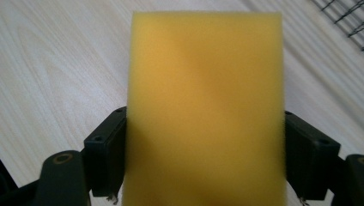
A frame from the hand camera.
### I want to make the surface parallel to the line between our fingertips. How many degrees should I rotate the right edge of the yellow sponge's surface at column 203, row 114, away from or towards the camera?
Turn it away from the camera by 2 degrees

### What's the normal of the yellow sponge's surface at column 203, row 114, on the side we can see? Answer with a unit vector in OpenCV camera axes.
[-0.02, -0.05, -1.00]

